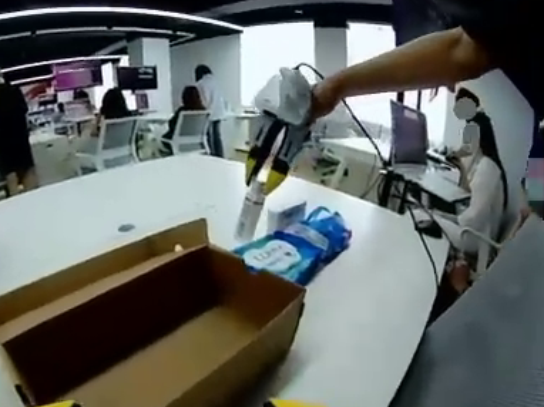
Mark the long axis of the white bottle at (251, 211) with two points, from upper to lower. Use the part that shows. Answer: (259, 180) and (242, 241)
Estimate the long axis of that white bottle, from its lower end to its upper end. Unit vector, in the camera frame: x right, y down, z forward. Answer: (0.28, -0.87, -0.40)
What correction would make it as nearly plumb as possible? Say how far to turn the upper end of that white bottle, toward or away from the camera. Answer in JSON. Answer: {"turn": "away", "degrees": 6}
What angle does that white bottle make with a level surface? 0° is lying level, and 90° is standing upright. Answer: 78 deg
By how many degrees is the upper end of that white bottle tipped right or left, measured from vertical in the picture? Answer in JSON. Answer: {"direction": "right", "degrees": 16}
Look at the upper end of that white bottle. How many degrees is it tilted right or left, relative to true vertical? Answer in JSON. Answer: {"direction": "right", "degrees": 10}
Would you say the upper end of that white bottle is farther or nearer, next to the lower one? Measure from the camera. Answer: nearer
